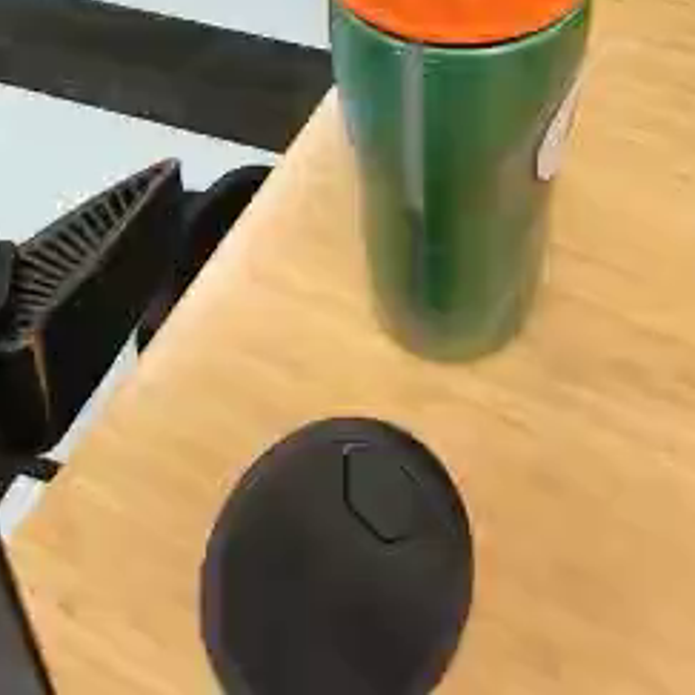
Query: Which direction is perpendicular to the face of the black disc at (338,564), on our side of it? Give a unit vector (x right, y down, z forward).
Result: (-0.09, -0.39, -0.92)
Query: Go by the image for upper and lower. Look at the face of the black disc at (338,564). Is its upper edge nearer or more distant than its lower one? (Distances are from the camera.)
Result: More distant.
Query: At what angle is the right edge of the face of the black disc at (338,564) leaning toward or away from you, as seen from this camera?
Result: Toward me by 6°.
